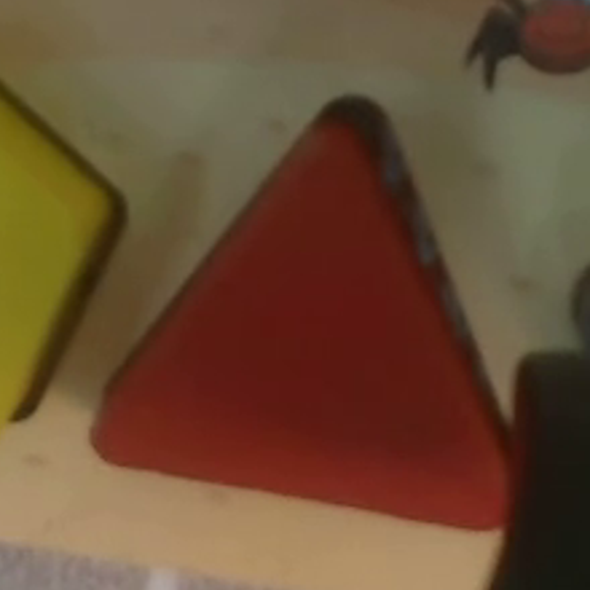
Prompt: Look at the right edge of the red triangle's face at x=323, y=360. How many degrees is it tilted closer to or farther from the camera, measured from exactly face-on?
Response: 5° closer to the camera

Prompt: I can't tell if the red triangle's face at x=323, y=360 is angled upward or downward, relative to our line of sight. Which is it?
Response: downward

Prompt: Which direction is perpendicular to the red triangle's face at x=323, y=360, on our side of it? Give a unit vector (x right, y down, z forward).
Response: (-0.10, 0.29, -0.95)

